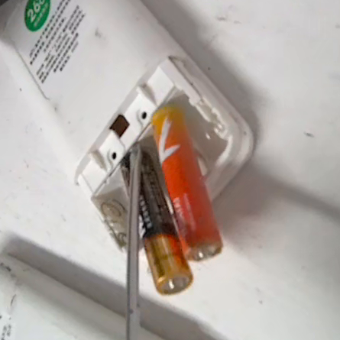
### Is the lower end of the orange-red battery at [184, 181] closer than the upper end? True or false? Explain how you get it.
Ends: lower [206, 258]; upper [162, 106]
Axis, upper to lower (right, down, forward): [0.26, 0.87, -0.41]
Result: True.

